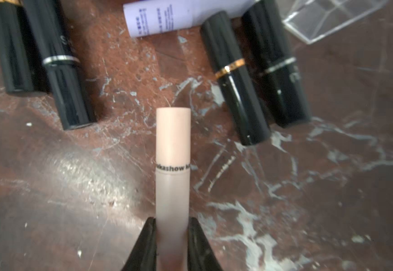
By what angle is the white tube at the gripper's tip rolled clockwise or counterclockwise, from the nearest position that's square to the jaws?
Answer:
0°
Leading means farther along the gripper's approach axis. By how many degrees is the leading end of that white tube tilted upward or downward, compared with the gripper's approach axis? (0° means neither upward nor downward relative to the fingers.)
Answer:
up by 69°
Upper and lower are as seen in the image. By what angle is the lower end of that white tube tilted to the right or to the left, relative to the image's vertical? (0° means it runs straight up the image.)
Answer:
0°
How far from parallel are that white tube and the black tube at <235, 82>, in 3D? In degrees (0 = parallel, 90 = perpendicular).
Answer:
25°
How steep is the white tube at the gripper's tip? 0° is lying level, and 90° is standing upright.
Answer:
1°
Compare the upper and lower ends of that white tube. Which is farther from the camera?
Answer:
lower
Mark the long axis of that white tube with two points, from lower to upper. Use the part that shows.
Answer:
<171, 270> and <172, 107>
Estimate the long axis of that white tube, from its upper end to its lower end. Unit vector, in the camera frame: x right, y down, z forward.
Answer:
x=-0.02, y=1.00, z=0.10
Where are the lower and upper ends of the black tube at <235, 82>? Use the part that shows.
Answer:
<257, 143> and <210, 16>
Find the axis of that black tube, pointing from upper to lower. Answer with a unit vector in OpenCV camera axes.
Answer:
x=0.39, y=0.90, z=0.17
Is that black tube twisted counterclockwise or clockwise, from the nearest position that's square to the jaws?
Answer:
CCW
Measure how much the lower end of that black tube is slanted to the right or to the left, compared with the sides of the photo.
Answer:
right by 20°
